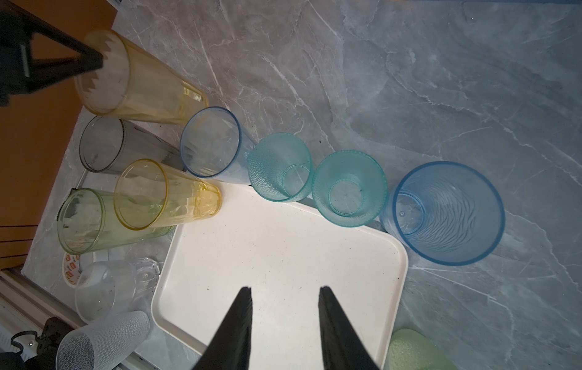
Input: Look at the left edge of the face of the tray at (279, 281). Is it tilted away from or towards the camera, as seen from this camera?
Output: Away.
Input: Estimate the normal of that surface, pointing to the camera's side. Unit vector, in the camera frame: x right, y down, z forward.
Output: x=-0.24, y=-0.13, z=-0.96
